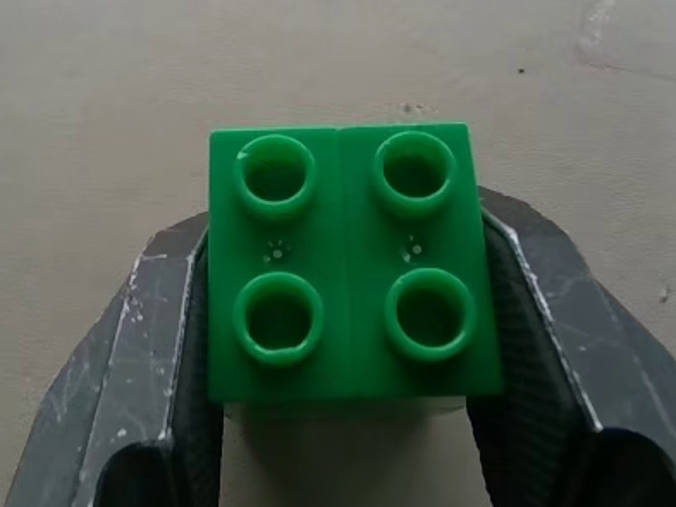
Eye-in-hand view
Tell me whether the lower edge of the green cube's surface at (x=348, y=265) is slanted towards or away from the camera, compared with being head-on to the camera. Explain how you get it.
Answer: Normal (right, down, forward): (0.03, -0.26, -0.97)
Result: towards
